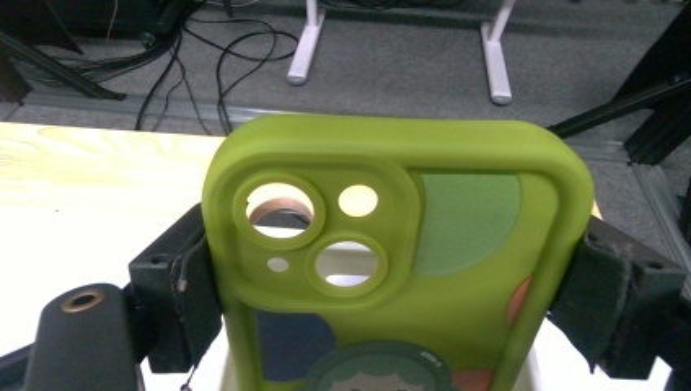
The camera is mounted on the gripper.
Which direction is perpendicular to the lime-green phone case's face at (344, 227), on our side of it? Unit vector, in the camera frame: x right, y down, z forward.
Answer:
x=0.01, y=0.41, z=-0.91
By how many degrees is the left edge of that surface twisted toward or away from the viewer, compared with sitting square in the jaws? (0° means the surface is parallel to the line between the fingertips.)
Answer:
0 degrees
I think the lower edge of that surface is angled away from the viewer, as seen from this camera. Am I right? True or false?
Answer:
true
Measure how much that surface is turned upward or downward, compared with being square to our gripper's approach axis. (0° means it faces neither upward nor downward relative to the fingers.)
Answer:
6 degrees downward
